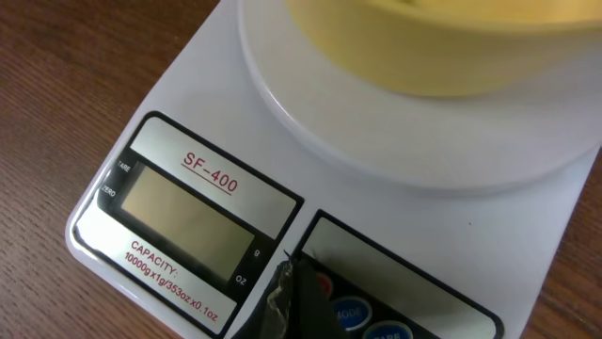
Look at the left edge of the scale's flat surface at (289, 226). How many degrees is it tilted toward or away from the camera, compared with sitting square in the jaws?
Away by 5°
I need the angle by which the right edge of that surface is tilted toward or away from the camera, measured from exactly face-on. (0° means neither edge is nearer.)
Toward by 7°
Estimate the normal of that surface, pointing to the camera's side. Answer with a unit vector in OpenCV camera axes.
x=-0.09, y=-0.15, z=-0.98
